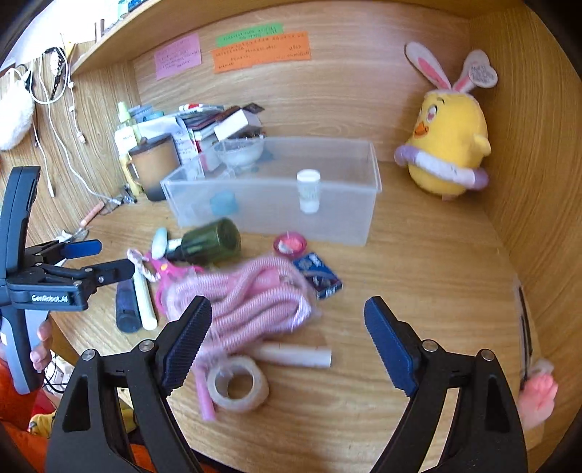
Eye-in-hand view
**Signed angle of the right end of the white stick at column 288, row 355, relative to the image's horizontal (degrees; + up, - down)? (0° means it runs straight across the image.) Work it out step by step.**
Ends: right column 331, row 359; left column 246, row 349
Result: -7

